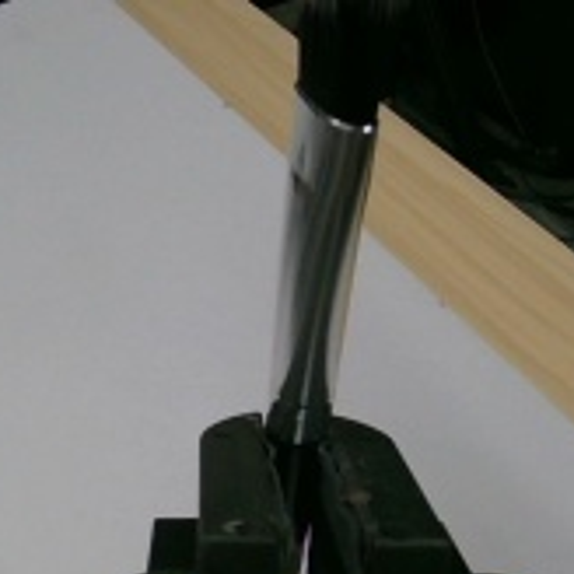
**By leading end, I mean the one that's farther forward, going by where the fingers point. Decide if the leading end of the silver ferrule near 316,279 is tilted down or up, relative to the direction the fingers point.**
Down.

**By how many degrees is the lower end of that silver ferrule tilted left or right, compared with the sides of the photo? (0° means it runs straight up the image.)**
7 degrees left.

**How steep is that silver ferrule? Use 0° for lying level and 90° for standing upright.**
70 degrees.

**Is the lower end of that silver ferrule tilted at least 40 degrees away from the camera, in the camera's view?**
No.

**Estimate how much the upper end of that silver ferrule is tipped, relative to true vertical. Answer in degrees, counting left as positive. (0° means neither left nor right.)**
-3

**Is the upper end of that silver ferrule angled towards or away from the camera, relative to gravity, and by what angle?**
20 degrees away.

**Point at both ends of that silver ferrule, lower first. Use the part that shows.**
296,444 and 337,102

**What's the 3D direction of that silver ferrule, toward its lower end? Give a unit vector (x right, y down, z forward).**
[-0.08, 0.88, 0.48]

